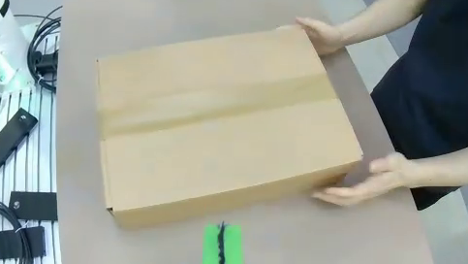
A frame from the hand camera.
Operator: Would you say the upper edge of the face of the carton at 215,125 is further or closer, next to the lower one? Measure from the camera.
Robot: Further.
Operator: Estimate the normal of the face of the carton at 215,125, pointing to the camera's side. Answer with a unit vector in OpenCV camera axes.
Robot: x=0.10, y=-0.49, z=-0.87
